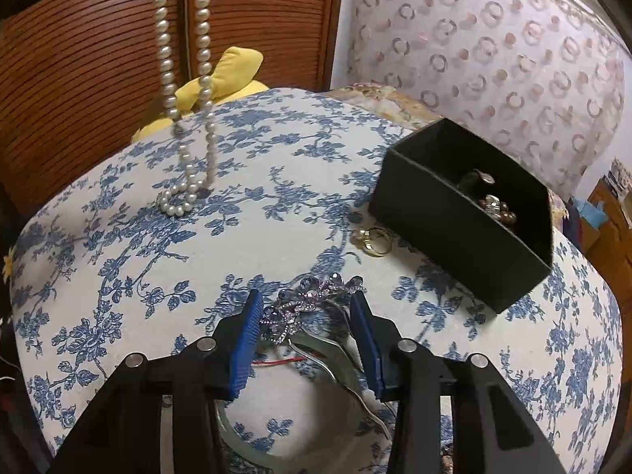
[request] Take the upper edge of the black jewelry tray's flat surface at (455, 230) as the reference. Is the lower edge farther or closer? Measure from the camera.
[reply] Farther.
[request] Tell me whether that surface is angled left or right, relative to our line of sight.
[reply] Left.
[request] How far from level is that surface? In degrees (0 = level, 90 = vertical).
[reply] 89 degrees.
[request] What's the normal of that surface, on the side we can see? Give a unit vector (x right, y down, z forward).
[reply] x=-0.68, y=0.54, z=-0.50
